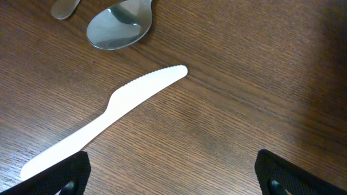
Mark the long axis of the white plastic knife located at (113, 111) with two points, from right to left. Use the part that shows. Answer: (181, 60) and (22, 181)
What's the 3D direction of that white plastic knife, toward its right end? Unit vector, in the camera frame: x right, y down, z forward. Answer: (0.80, -0.61, 0.02)
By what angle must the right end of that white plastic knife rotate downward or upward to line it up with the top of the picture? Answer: turn it down by 37 deg
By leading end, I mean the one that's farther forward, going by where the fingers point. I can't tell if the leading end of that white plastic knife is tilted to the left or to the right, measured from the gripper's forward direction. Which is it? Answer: right
